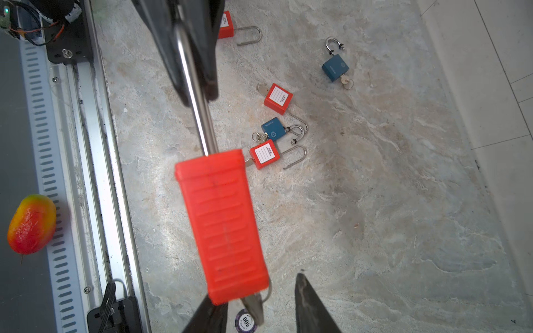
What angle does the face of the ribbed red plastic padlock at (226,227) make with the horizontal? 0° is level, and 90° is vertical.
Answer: 15 degrees
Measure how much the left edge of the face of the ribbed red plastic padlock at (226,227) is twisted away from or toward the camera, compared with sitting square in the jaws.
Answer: 10 degrees toward the camera
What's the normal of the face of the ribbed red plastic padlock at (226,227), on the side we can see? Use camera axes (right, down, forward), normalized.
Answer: [0.23, 0.05, -0.97]
